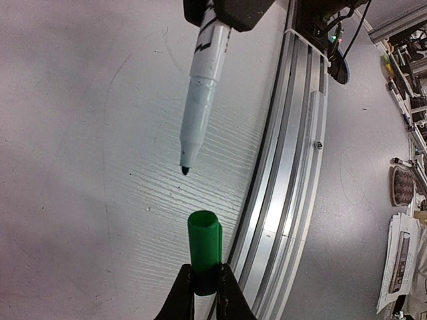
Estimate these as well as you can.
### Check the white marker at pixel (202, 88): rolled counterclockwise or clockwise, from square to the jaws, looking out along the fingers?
clockwise

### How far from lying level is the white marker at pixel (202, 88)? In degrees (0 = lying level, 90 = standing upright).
25 degrees

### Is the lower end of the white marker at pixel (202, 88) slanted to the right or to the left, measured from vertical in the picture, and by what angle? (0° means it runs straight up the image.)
to the left by 12 degrees

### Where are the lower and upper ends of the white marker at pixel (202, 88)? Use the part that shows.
(184, 174) and (221, 2)

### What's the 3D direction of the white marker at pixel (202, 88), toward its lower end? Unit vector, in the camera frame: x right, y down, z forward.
(-0.21, 0.95, 0.24)

